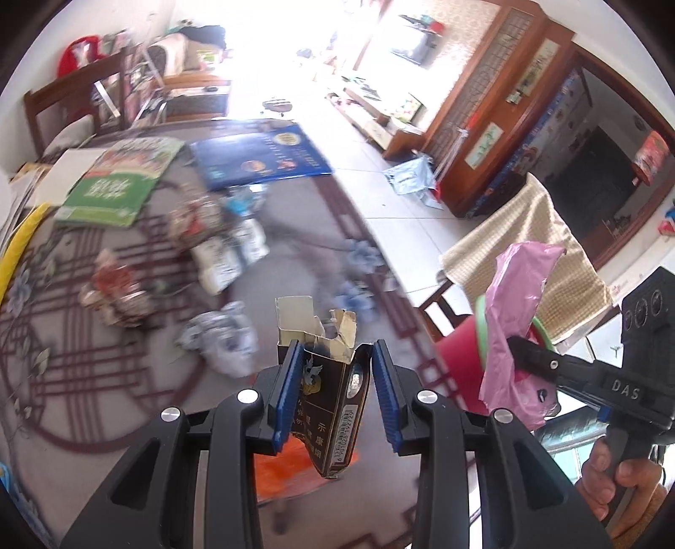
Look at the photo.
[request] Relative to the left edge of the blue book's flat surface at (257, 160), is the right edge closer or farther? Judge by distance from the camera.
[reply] Farther
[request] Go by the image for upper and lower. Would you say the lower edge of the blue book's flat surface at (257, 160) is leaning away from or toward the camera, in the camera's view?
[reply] Toward the camera
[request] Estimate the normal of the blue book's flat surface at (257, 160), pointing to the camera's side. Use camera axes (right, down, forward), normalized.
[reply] [0.33, -0.55, -0.76]
